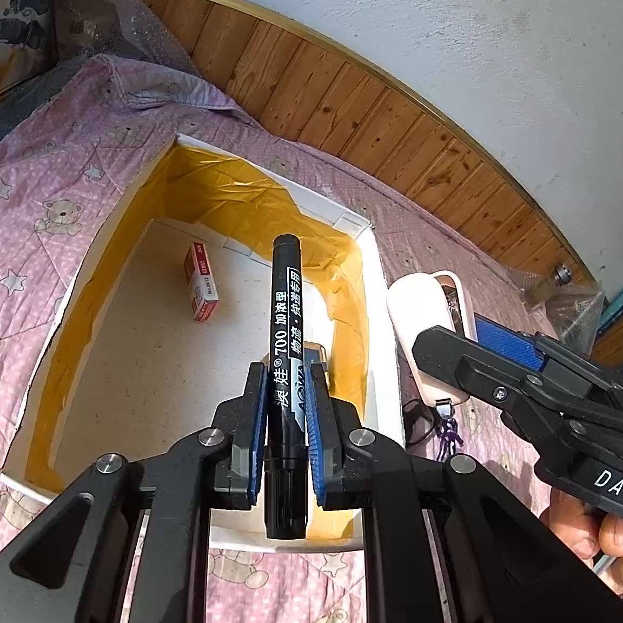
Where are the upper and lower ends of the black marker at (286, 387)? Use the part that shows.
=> (287, 234) and (285, 539)
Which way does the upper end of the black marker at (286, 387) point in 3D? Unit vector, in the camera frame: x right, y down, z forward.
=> (-0.04, -0.82, 0.56)
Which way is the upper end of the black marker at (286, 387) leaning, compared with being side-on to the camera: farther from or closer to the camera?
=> farther
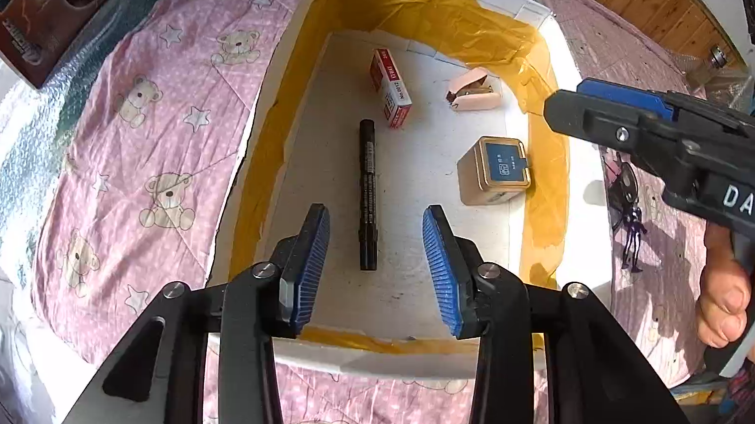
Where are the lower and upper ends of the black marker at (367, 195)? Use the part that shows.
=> (368, 270) and (367, 119)
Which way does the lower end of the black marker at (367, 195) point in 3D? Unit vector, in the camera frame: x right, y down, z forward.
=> (0.02, 0.98, -0.20)
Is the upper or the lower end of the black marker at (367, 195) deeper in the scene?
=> upper
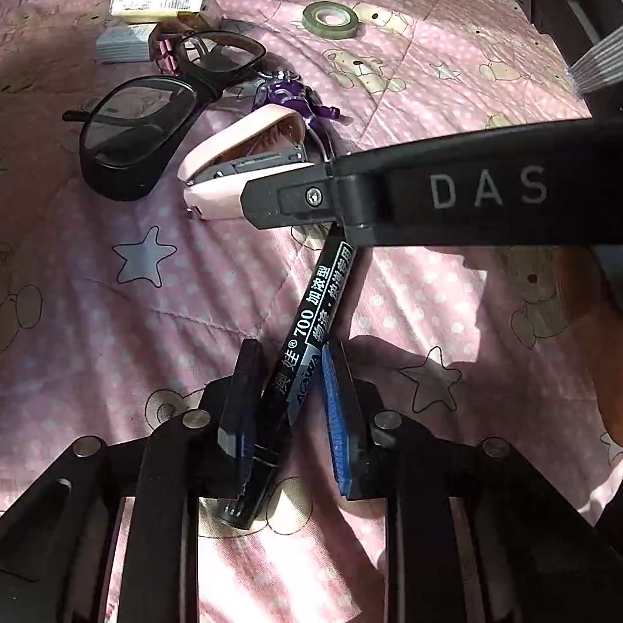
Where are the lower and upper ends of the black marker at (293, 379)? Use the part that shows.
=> (238, 527) and (344, 226)
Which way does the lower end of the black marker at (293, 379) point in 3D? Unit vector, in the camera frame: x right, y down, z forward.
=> (-0.29, 0.86, -0.41)
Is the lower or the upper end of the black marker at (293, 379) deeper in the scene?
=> upper
